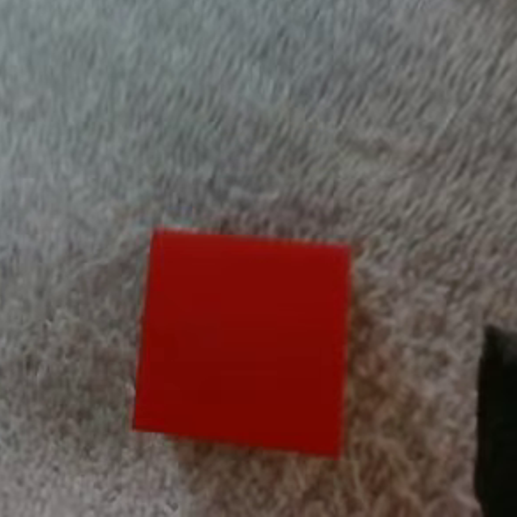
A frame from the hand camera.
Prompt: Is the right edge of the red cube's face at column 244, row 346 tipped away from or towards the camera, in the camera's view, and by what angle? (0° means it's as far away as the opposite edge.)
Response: 4 degrees towards the camera

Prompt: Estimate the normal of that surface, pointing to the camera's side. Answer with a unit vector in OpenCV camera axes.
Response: (-0.06, -0.08, -0.99)

